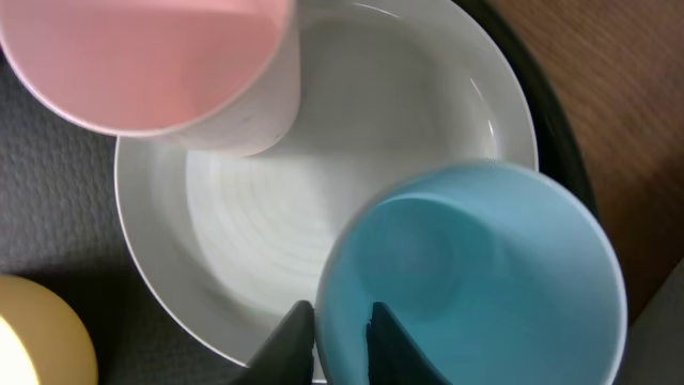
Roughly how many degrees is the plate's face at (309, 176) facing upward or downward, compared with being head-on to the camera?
up by 5°

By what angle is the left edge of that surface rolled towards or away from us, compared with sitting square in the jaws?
towards by 2°

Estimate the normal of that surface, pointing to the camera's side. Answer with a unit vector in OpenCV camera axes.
(0.03, -0.03, -1.00)

